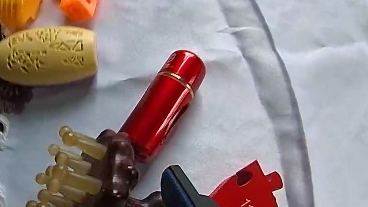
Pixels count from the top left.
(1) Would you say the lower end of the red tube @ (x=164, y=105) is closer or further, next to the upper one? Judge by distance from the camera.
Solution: Closer
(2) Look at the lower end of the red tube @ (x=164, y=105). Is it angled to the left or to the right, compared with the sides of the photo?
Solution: To the left
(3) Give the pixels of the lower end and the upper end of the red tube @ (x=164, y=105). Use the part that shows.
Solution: (x=131, y=156) and (x=194, y=53)
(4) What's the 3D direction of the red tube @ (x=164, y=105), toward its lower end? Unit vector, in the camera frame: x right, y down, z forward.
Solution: [-0.47, 0.79, -0.40]
